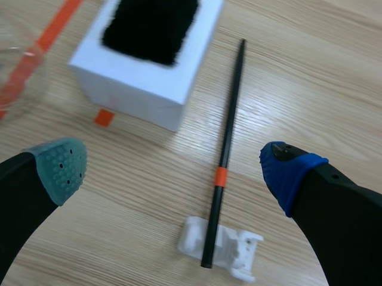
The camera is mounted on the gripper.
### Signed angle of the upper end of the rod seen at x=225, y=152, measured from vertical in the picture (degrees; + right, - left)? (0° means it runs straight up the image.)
9

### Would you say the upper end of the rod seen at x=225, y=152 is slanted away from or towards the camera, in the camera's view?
away

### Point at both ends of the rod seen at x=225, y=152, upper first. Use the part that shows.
x=243, y=39 and x=205, y=268

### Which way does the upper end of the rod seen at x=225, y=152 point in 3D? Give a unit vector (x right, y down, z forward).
x=0.21, y=-0.89, z=0.41

